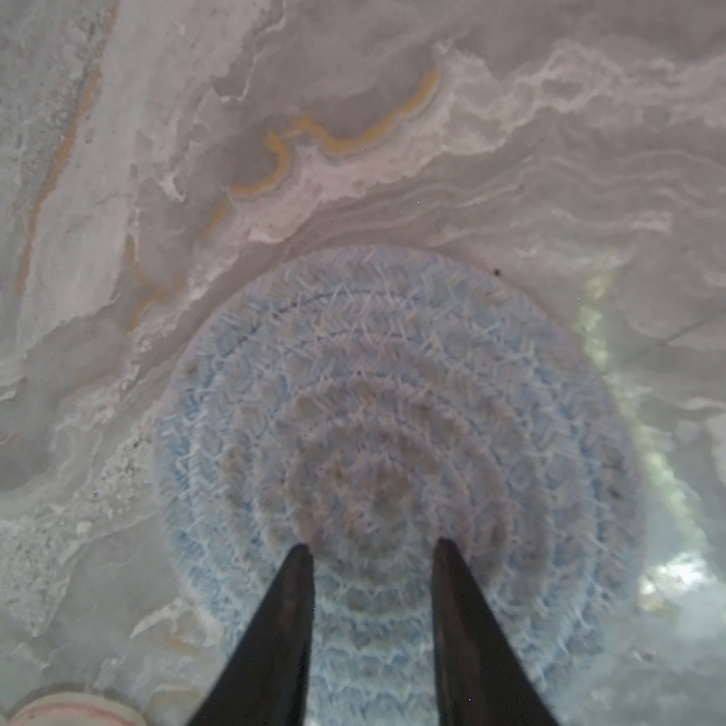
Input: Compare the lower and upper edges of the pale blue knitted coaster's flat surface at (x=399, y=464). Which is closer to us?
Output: Upper
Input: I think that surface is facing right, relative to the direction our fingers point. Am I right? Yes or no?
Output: No
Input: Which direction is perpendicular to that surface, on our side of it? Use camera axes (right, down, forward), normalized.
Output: (-0.20, 0.23, -0.95)
